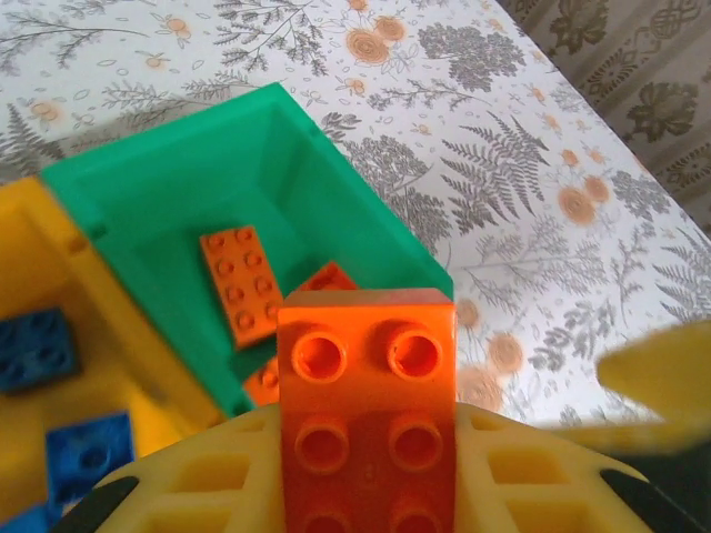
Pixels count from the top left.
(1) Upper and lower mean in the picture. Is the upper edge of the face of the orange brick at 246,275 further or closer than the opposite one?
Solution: Further.
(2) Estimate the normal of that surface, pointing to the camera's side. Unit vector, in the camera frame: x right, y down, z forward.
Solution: (0.34, -0.41, -0.85)
